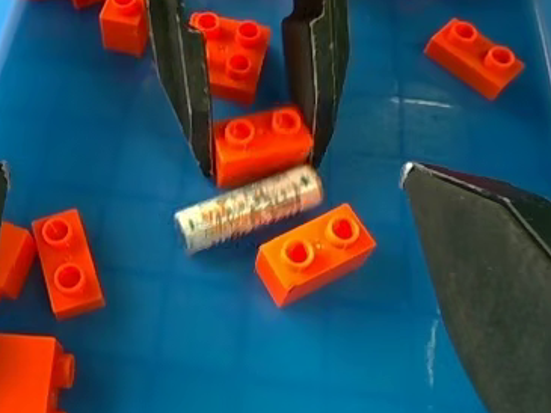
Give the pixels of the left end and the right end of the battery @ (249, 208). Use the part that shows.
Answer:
(180, 234) and (320, 181)
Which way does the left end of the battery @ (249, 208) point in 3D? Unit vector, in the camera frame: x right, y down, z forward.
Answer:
[-0.91, 0.35, -0.21]
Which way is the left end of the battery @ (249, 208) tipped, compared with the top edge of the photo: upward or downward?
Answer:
Down
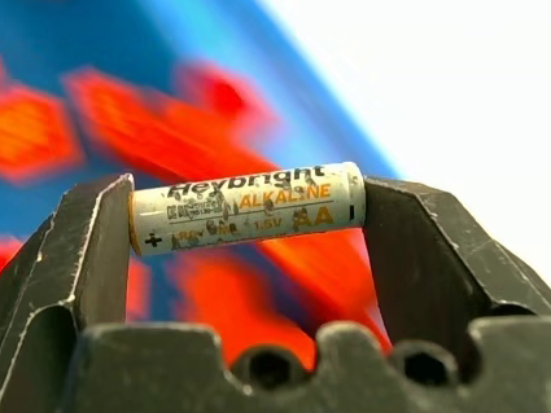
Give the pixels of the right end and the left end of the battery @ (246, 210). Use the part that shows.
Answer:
(365, 193) and (129, 227)
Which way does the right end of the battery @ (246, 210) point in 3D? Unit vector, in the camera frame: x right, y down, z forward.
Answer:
[0.99, -0.14, 0.01]
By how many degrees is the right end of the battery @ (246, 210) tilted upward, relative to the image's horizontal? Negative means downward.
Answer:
8
